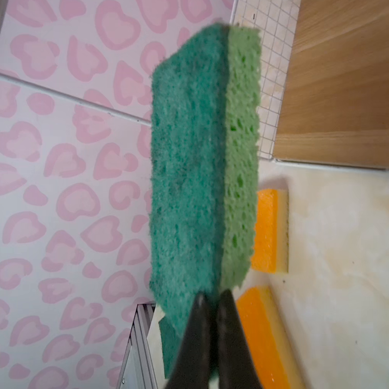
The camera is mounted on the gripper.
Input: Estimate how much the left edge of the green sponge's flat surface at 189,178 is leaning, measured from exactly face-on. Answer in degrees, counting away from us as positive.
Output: 64
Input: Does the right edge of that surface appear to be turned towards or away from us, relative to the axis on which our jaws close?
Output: towards
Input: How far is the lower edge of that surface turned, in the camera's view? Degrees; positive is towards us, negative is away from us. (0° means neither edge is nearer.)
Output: -5
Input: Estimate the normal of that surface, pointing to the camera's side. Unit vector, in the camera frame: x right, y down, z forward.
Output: (-0.89, 0.07, -0.45)
